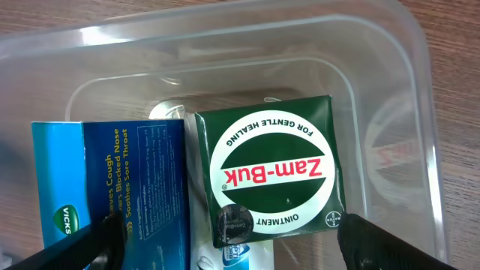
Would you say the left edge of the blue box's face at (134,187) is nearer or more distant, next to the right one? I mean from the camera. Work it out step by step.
Normal (right, down, forward): (0.96, -0.07, -0.27)
Result: nearer
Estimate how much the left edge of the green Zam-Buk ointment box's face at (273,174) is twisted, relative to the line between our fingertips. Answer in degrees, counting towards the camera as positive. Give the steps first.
Normal (right, down, forward): (-0.06, 0.03, -1.00)
Line between the fingertips: (1.00, 0.01, 0.00)
Result: -3
